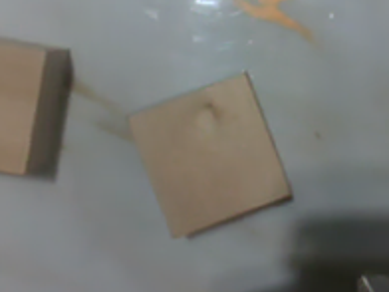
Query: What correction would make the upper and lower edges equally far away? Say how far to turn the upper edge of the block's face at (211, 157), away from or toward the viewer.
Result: Turn it 5 deg away from the viewer
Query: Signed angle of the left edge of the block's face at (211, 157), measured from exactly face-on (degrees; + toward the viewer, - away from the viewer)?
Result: -3
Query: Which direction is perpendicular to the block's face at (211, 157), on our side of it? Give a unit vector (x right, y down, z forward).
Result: [-0.08, 0.08, -0.99]
